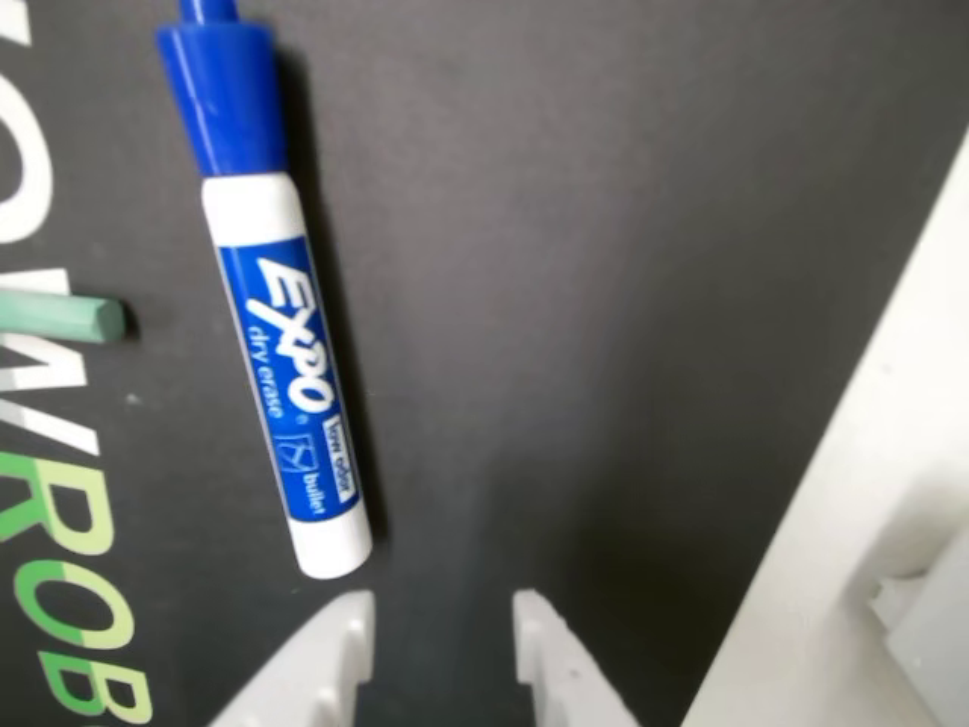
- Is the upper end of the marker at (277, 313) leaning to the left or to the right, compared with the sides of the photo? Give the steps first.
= Ends: upper (204, 0); lower (339, 575)
Result: left
